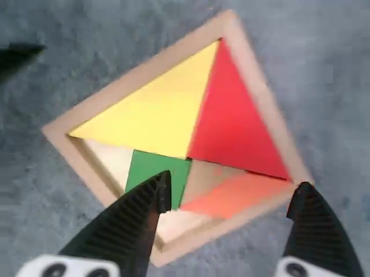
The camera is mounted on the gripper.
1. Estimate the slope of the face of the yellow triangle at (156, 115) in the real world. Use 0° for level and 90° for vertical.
3°
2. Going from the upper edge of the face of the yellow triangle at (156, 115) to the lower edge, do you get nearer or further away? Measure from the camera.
further away
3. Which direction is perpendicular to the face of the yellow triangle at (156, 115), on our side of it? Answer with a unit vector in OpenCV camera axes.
(-0.02, 0.32, -0.95)
